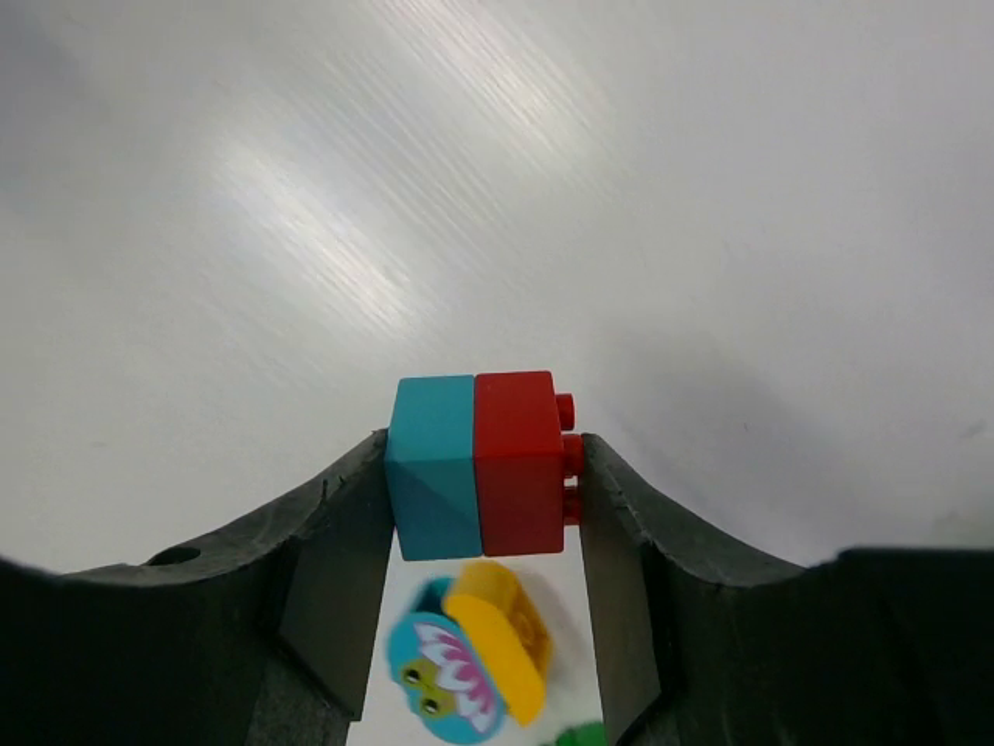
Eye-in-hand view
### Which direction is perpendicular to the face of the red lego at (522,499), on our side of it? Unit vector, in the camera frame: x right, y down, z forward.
x=-0.02, y=0.48, z=-0.88

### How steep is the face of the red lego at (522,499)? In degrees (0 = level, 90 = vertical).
20°

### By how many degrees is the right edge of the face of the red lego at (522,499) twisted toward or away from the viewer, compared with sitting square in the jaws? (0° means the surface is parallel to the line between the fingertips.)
1° away from the viewer

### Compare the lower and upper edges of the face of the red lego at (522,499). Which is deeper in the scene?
the lower edge

